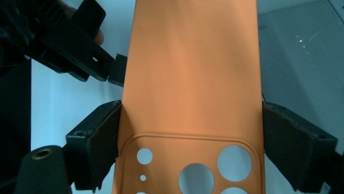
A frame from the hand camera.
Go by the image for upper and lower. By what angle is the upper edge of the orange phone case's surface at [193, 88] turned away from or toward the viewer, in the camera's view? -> 16° away
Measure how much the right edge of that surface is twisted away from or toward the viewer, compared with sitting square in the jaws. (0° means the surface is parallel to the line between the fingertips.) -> 3° toward
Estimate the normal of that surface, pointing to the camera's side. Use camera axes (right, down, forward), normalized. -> x=-0.03, y=-0.23, z=-0.97
